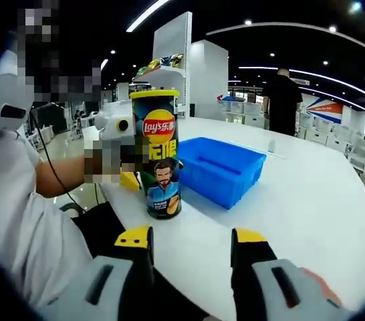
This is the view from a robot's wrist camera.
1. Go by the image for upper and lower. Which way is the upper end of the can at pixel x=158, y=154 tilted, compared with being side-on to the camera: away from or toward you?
Toward
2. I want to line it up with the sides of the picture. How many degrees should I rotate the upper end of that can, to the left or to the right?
Turn it right by 6 degrees
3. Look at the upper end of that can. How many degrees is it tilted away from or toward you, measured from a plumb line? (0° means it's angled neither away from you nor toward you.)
Toward by 1 degree
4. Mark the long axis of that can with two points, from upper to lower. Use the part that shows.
x=154, y=89 and x=167, y=218
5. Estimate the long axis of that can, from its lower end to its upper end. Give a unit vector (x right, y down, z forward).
(-0.03, -0.91, -0.42)
